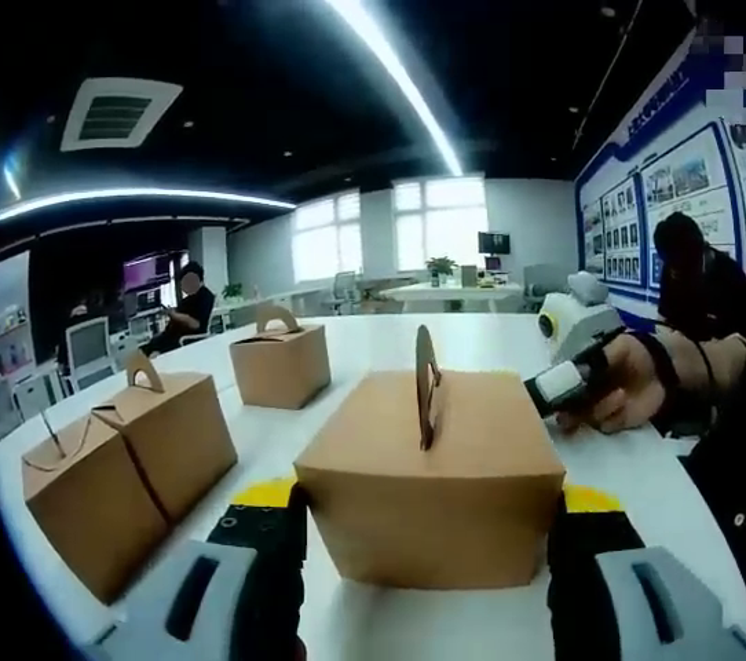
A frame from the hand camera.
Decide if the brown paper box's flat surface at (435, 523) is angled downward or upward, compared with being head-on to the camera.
Down
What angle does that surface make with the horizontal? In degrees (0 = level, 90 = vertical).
89 deg
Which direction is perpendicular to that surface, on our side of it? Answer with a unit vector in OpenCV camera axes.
(-0.25, 0.19, -0.95)
